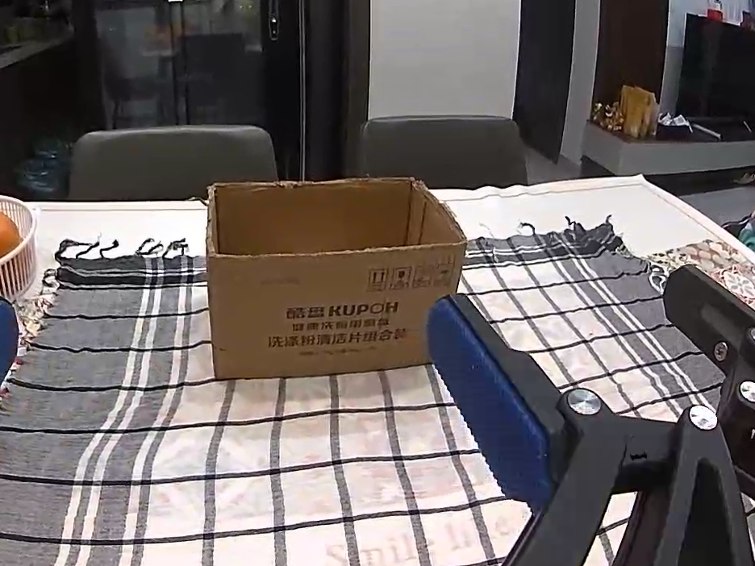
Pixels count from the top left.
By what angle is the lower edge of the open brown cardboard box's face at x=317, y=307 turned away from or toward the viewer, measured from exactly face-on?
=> Away by 40°.
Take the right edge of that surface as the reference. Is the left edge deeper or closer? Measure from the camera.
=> Closer.
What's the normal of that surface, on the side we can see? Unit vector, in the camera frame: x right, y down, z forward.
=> x=0.24, y=0.59, z=-0.77
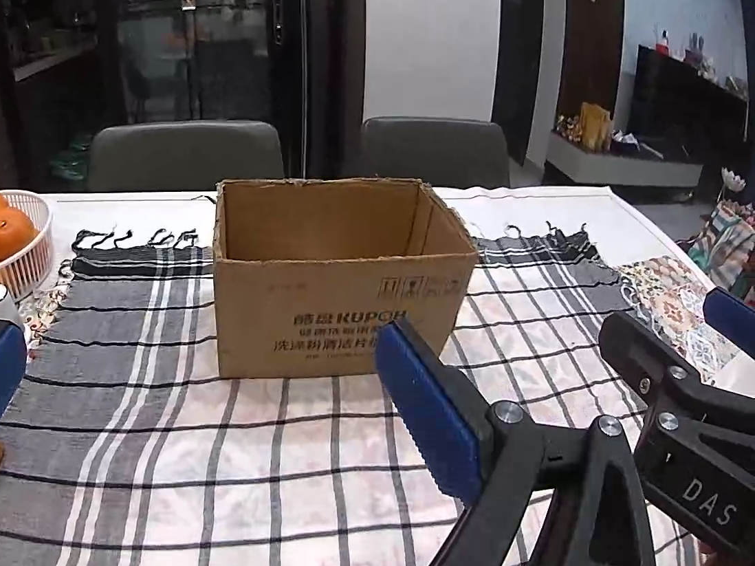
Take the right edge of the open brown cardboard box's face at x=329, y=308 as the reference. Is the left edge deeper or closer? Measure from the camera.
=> Closer.
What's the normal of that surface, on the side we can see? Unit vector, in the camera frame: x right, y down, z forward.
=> x=0.24, y=0.64, z=-0.73
